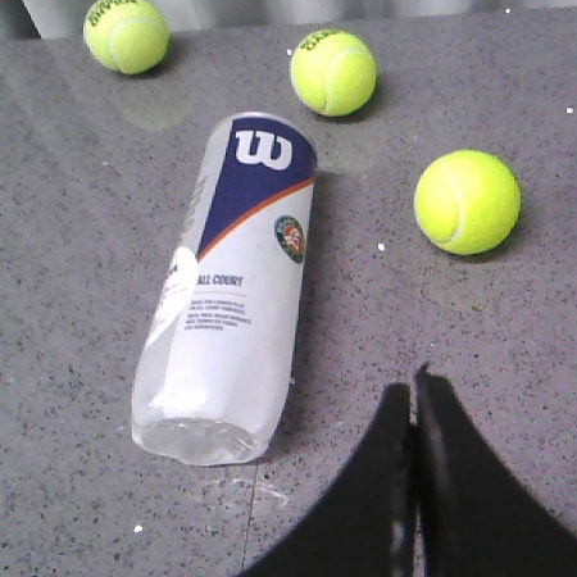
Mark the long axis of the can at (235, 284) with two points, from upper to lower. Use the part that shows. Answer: (276, 116) and (191, 464)
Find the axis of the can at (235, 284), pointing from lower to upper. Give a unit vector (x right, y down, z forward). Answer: (0.14, -0.82, 0.55)
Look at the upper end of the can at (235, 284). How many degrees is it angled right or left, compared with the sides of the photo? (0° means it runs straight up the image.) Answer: Right by 14°.
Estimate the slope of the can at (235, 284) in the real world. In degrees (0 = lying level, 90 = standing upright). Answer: 3°.
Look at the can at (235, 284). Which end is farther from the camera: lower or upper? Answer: Upper.
